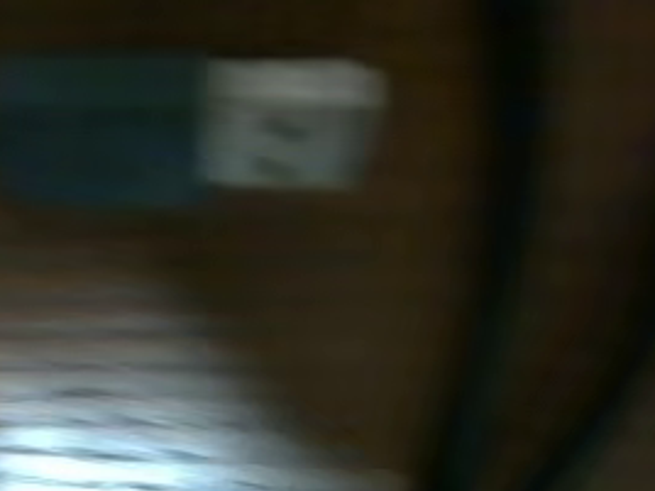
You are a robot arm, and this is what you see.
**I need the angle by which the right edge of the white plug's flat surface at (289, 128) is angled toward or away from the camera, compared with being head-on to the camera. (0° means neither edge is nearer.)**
4° away from the camera

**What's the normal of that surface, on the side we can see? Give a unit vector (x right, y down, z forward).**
(0.12, 0.18, -0.98)

